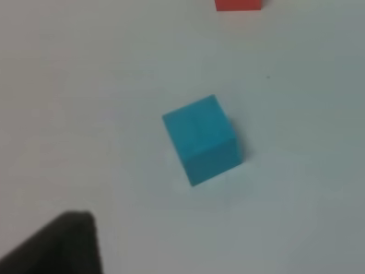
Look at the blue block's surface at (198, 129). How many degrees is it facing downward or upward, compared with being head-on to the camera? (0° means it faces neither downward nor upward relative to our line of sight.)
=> 33 degrees upward
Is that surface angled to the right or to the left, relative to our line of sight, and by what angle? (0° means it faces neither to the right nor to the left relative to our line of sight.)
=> 7 degrees to the left
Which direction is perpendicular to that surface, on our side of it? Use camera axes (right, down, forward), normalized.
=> x=-0.12, y=-0.54, z=-0.83
